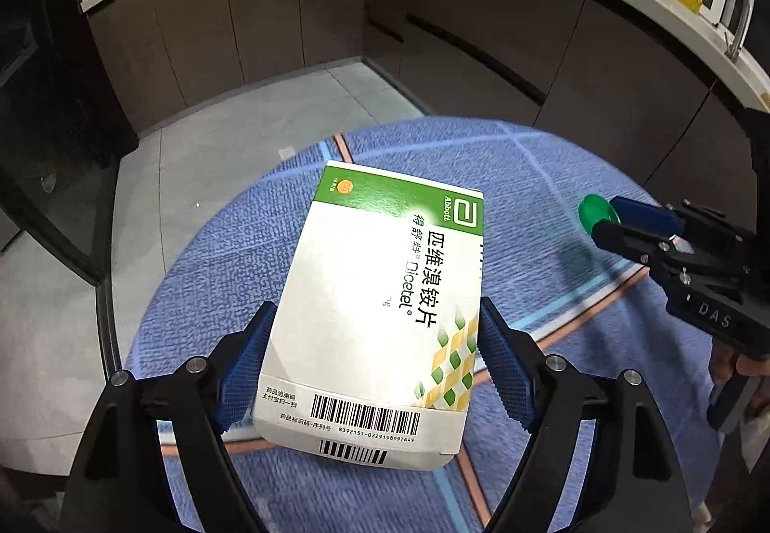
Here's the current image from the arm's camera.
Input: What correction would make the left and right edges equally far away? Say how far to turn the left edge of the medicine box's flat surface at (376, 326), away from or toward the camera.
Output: turn it 4° away from the camera
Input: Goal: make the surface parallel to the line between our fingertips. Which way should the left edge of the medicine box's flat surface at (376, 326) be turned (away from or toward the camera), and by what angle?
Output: turn it 4° away from the camera
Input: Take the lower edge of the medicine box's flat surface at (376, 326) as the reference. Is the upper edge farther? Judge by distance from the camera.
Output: yes
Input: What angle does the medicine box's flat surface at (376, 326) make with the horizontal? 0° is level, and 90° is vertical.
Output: 5°
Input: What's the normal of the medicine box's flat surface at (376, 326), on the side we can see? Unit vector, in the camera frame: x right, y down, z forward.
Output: x=0.10, y=-0.34, z=-0.93
